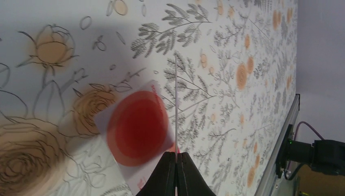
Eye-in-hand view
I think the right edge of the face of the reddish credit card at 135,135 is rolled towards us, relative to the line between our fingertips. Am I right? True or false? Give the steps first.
Normal (right, down, forward): [0.74, 0.08, -0.67]
Line between the fingertips: [1.00, -0.01, -0.03]
Result: false
